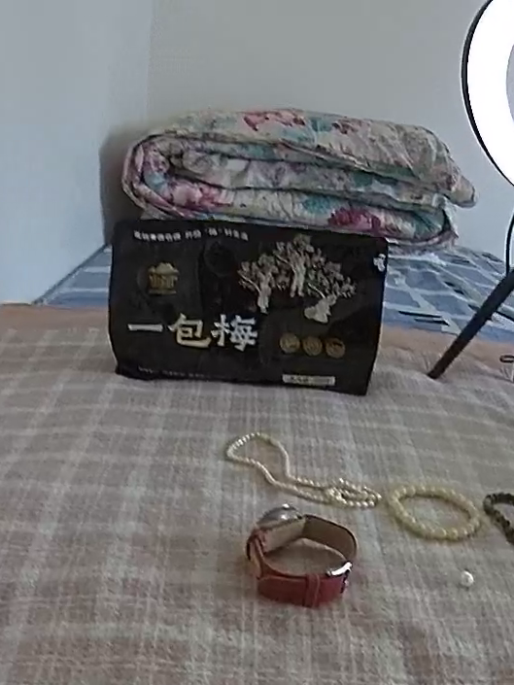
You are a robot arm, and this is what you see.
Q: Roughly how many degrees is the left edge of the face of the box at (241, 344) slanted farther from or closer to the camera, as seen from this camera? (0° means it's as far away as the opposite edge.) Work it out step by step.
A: Normal (right, down, forward): (0.00, 0.15, -0.99)
Result: farther by 2°
